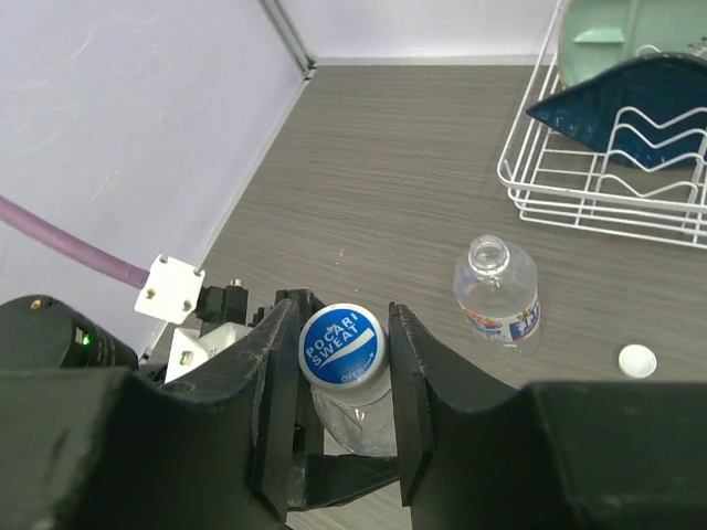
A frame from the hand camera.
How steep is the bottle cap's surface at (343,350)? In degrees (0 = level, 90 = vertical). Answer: 13 deg
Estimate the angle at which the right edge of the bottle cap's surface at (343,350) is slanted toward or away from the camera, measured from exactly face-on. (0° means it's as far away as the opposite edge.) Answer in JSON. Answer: {"direction": "toward", "degrees": 12}
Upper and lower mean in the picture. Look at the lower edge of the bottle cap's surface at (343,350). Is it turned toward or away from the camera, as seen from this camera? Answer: toward
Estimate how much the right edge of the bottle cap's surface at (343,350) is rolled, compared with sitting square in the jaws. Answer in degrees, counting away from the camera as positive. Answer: -11
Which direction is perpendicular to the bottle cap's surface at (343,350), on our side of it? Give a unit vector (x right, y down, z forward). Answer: (-0.19, -0.39, -0.90)
